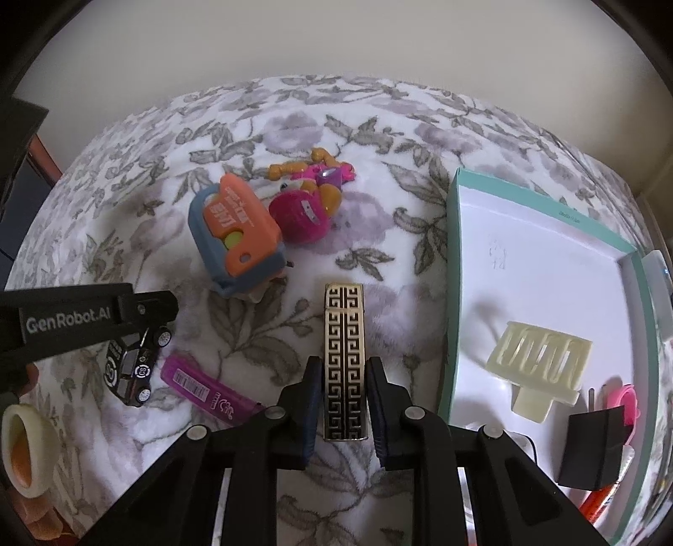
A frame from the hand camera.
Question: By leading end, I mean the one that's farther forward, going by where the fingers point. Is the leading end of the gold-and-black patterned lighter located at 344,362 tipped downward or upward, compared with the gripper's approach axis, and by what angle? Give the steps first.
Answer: Ends: upper 343,283; lower 345,440
Axis, lower to upper (right, down, forward): x=-0.01, y=-0.87, z=0.50
Fingers: x=0.02, y=-0.17, z=0.99
Result: 50 degrees up

